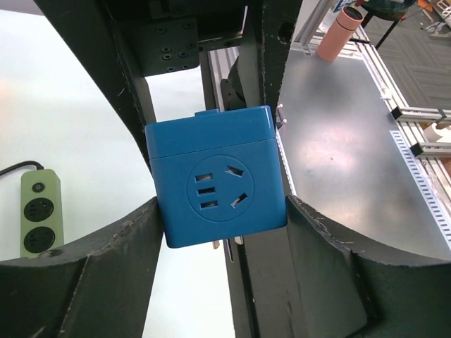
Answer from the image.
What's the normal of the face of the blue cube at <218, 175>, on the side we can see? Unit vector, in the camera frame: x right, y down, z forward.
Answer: x=0.02, y=0.05, z=-1.00
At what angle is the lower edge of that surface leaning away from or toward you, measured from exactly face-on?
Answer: Away by 4°.
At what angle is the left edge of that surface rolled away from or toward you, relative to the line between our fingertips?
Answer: Toward by 2°.
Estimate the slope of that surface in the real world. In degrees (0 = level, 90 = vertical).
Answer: 35°.
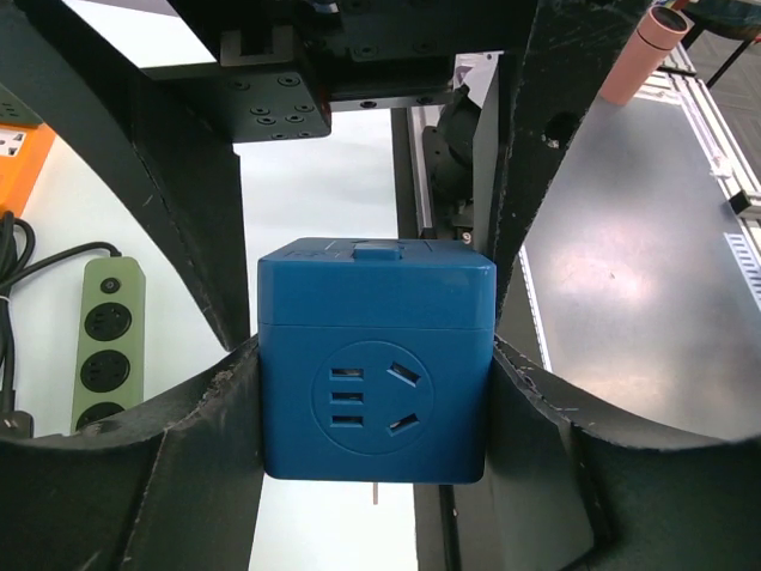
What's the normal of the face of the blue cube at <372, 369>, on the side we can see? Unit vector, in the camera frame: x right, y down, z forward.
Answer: x=-0.05, y=0.14, z=-0.99
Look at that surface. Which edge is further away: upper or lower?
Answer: Lower.
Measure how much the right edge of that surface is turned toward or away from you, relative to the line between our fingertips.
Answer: Toward by 2°.
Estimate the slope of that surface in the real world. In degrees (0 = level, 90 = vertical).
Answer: 40°.
